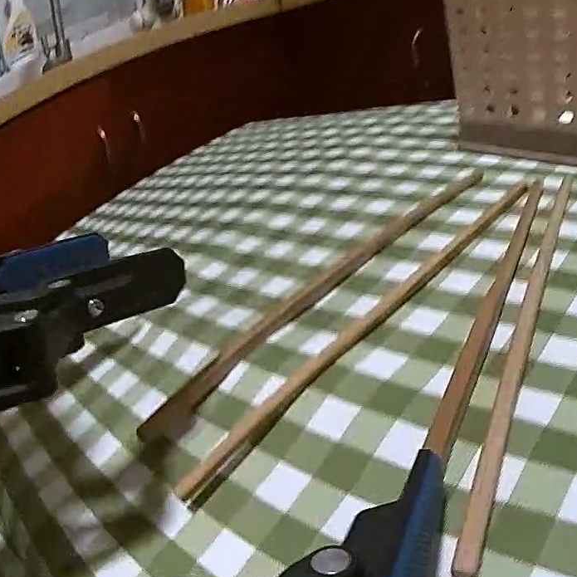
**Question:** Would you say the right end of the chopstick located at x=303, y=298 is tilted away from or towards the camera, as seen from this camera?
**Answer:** Away

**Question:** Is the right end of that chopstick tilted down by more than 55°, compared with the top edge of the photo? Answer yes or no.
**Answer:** No

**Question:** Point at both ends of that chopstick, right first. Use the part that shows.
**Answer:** x=481, y=171 and x=140, y=440

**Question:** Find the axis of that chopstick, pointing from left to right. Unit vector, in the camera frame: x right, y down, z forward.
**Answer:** x=0.72, y=-0.52, z=0.45

